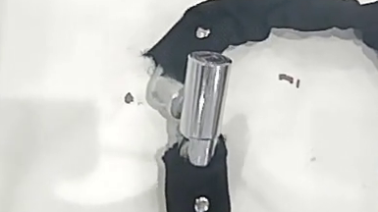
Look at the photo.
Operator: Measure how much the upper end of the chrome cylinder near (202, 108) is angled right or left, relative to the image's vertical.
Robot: Right by 6°.
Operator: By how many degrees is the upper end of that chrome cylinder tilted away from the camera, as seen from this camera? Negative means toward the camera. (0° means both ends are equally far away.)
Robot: -18
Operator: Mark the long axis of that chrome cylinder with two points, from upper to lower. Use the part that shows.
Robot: (208, 51) and (196, 166)
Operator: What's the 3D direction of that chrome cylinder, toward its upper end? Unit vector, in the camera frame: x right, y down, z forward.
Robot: [0.10, -0.95, -0.31]
